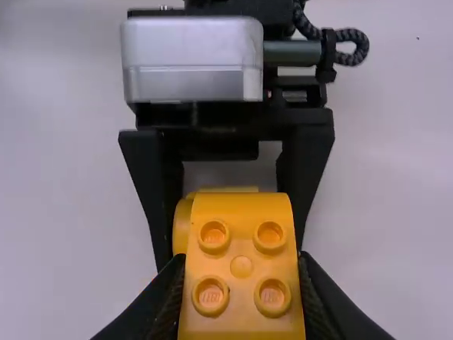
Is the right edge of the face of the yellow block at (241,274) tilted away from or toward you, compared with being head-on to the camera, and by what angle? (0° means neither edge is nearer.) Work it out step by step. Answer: Normal (right, down, forward): (-0.08, -0.52, -0.85)
Result: 2° toward me.
